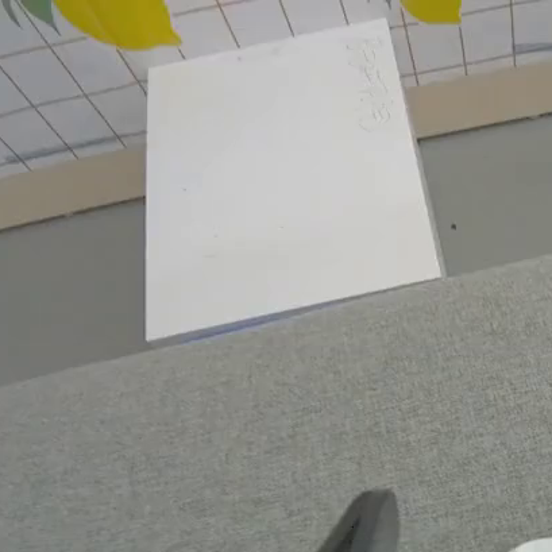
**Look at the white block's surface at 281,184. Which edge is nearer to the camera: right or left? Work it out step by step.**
Normal (right, down, forward): x=-0.37, y=-0.58, z=-0.73
Result: Right

